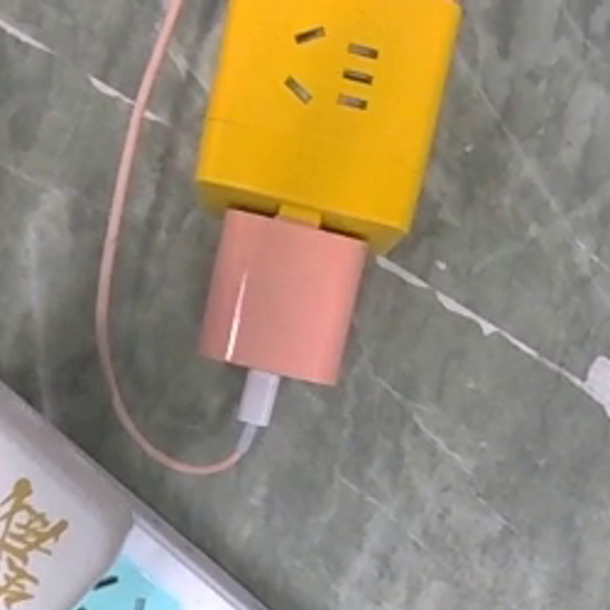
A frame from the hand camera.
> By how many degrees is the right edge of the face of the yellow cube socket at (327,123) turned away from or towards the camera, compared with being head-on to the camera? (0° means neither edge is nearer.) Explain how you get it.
Normal (right, down, forward): (0.04, -0.07, -1.00)
Result: 4° away
